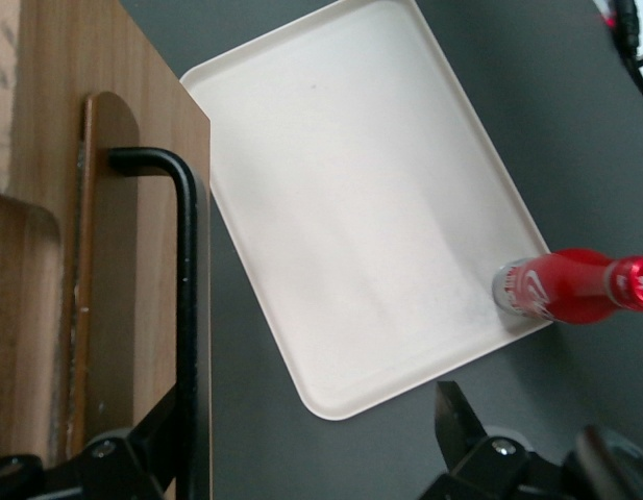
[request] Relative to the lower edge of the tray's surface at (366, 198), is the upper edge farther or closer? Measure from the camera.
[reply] farther
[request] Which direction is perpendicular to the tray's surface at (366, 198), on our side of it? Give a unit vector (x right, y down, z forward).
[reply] x=-0.10, y=-0.10, z=-0.99
